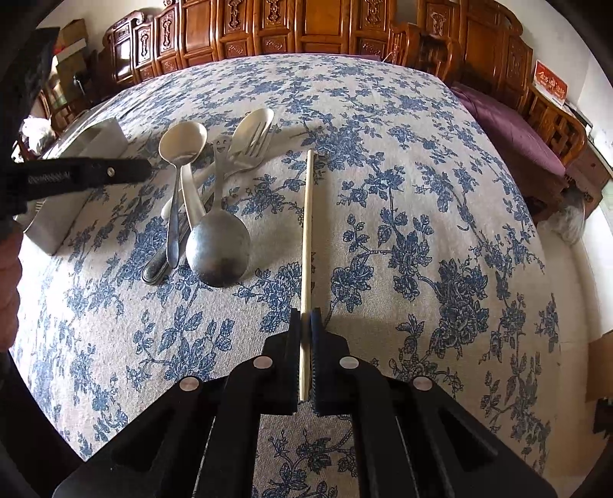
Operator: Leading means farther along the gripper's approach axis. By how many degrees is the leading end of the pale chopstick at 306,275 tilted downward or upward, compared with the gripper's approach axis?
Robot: up by 46 deg
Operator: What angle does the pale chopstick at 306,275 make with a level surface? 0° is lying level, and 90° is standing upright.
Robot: 0 deg
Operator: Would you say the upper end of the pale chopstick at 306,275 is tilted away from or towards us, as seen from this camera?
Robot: away
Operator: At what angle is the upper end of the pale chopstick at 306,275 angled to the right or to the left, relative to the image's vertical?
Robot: right by 1 deg
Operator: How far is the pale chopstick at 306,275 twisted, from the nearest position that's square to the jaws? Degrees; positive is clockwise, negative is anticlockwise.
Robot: 1
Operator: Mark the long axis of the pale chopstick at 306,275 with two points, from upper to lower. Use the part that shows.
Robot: 309,149 and 304,400
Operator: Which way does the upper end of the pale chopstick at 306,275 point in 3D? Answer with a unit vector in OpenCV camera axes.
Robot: x=0.02, y=-0.85, z=0.53
